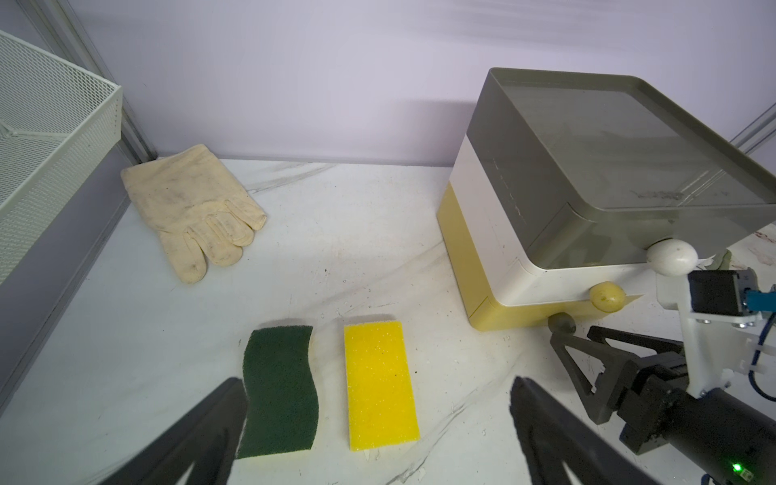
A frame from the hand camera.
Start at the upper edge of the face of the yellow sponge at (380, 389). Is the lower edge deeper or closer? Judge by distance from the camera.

closer

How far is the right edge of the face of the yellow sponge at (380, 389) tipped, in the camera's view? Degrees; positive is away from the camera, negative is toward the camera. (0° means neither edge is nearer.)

8

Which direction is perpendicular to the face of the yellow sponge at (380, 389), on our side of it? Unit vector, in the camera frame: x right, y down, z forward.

(0.15, -0.59, -0.79)

